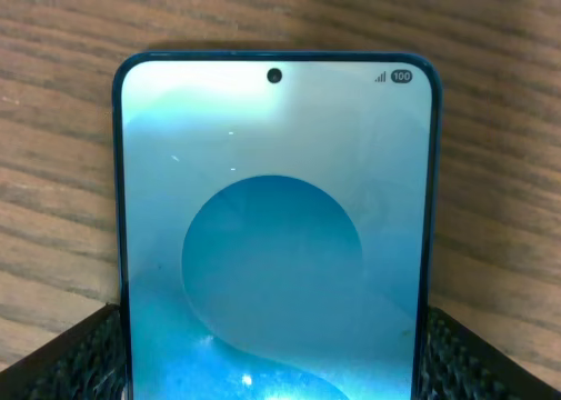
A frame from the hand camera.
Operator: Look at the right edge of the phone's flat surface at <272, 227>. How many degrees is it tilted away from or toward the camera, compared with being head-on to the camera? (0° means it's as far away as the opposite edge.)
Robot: 0°.
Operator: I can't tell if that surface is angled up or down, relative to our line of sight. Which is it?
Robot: Down.
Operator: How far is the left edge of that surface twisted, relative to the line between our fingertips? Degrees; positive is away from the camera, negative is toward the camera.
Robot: 0
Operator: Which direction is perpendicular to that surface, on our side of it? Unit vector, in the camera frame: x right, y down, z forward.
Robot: [0.02, 0.13, -0.99]
